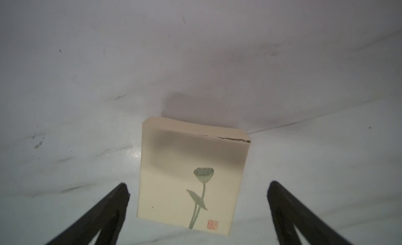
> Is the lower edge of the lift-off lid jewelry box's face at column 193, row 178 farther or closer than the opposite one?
Farther
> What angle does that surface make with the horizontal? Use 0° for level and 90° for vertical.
2 degrees
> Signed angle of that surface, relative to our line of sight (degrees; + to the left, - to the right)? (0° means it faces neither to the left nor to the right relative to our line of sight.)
5
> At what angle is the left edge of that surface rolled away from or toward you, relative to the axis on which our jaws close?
3 degrees away
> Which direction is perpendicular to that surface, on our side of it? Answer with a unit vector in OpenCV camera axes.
(-0.02, 0.24, -0.97)
